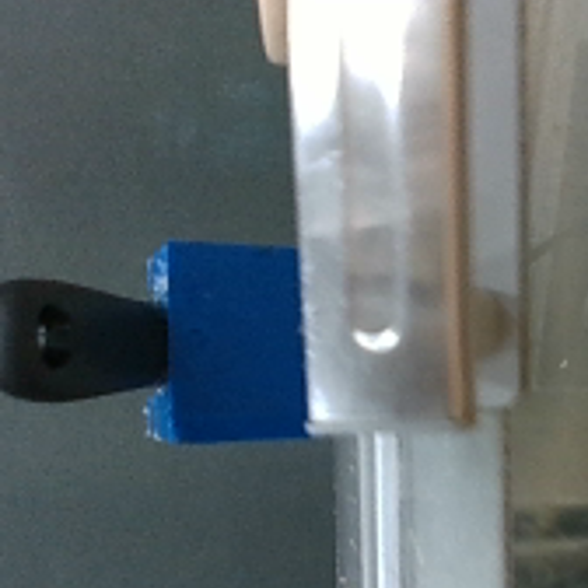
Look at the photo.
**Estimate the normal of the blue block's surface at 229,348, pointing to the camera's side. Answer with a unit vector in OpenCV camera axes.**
[0.23, -0.07, -0.97]

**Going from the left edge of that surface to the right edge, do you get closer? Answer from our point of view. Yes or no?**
no

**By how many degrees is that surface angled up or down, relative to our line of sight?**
2 deg up

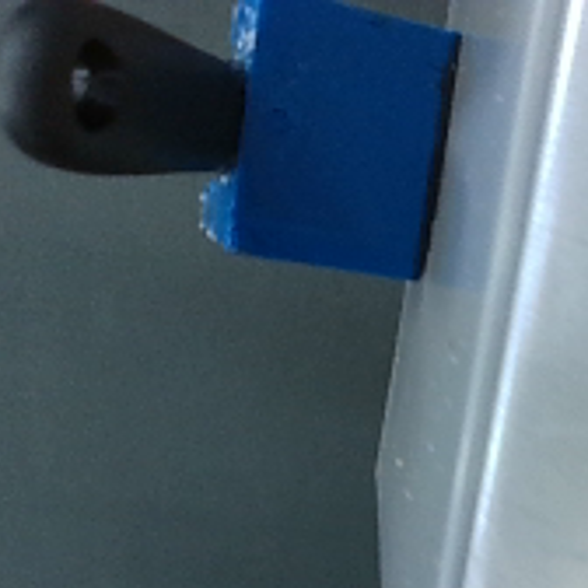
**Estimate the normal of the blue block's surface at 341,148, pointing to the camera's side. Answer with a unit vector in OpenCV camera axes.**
[0.17, 0.11, -0.98]

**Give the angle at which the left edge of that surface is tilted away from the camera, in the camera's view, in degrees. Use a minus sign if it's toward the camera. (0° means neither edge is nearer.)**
-13

